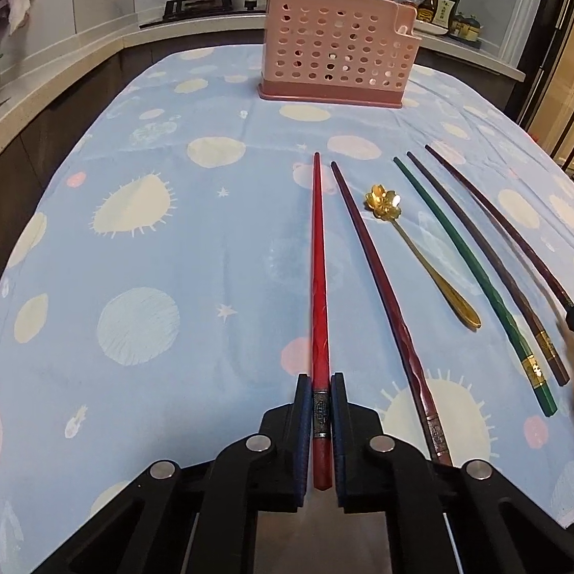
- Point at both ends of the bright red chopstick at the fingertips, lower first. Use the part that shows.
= (323,490) and (316,152)
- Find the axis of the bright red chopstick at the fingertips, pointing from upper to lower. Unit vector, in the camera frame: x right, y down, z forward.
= [-0.05, 0.75, -0.66]
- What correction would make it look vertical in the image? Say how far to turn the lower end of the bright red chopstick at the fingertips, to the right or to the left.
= turn it 1 degree left
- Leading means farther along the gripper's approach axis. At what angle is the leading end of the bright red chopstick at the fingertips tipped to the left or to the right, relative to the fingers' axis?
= 1 degree left
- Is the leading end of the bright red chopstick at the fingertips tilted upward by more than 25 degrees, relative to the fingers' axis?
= yes
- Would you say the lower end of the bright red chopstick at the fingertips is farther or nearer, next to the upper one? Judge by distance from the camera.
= nearer
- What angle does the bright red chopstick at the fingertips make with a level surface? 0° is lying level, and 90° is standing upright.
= 6 degrees
